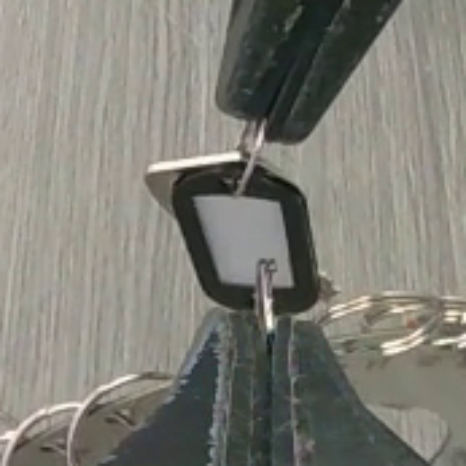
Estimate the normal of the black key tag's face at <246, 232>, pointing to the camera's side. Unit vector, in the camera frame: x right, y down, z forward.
x=-0.19, y=0.67, z=-0.72

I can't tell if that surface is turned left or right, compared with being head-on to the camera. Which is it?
left

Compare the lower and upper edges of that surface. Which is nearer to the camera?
upper

